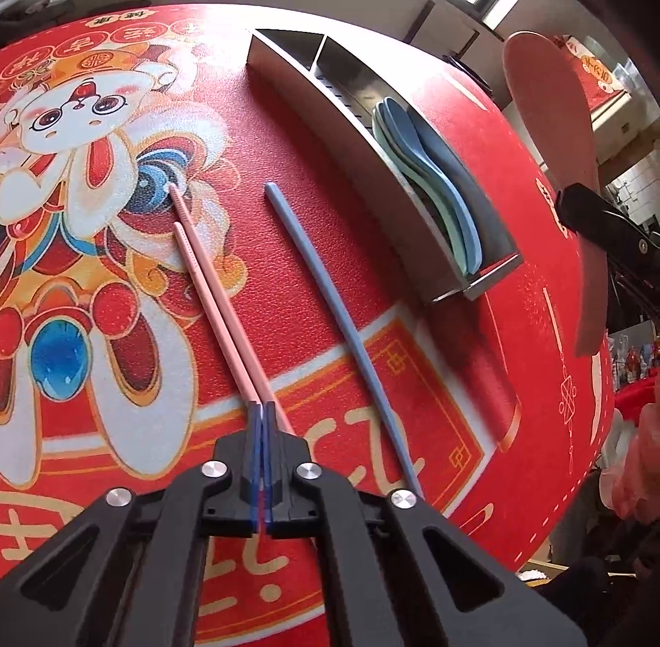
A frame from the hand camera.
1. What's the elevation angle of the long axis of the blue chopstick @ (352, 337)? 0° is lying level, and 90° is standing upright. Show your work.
Ends: upper (267, 182); lower (419, 499)
Axis, lower to upper (right, down, forward): x=-0.45, y=-0.89, z=0.03
Up: x=0.41, y=-0.26, z=-0.88
Result: 2°.
